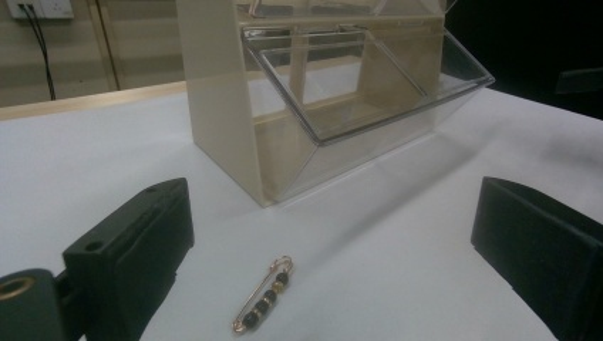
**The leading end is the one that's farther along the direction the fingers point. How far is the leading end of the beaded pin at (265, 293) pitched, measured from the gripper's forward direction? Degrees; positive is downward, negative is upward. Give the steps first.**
Ends: upper (291, 257); lower (237, 333)
Axis, lower to upper (right, down, forward): [0.45, -0.47, 0.76]
Fingers: [0.00, -0.30, 0.95]
Result: -14

